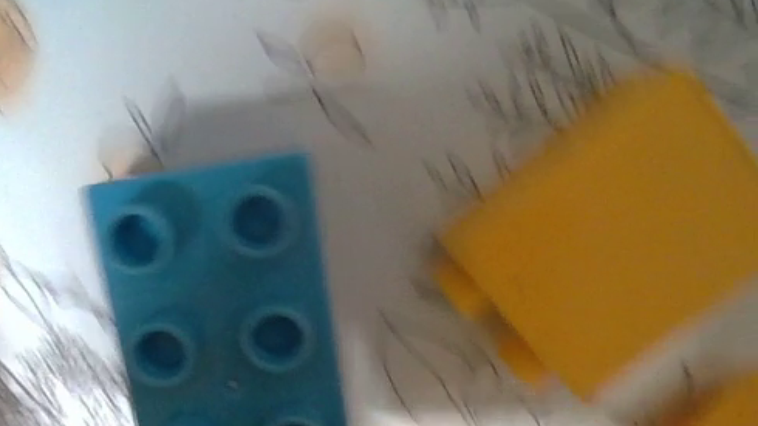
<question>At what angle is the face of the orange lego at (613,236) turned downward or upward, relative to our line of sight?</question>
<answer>Downward by 11 deg.</answer>
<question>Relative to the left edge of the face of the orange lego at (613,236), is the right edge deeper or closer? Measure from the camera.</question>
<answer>Deeper.</answer>
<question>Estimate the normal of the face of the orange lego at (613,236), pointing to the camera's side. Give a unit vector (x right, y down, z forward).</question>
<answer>(0.11, 0.13, -0.99)</answer>
